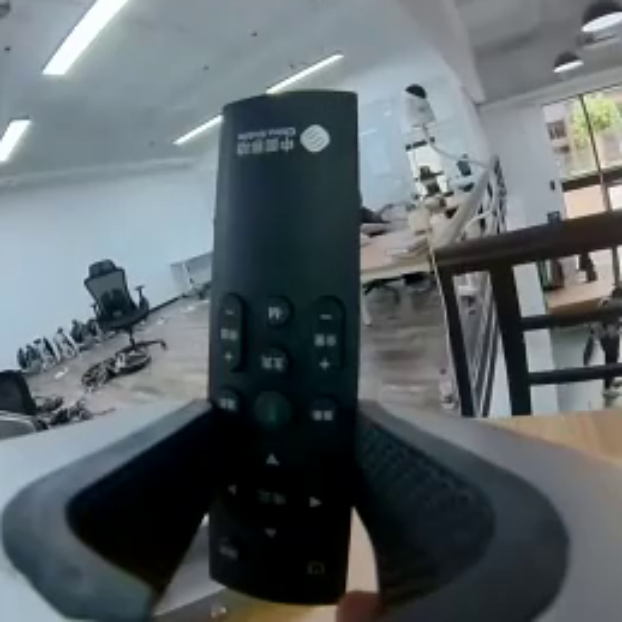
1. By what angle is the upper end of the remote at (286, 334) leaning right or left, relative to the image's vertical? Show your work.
Ends: upper (293, 90); lower (277, 603)
Result: 2° right.
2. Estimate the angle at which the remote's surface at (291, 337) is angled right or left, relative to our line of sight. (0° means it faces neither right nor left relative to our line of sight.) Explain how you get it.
Normal (right, down, forward): x=-0.04, y=0.06, z=-1.00
Result: 6° left.
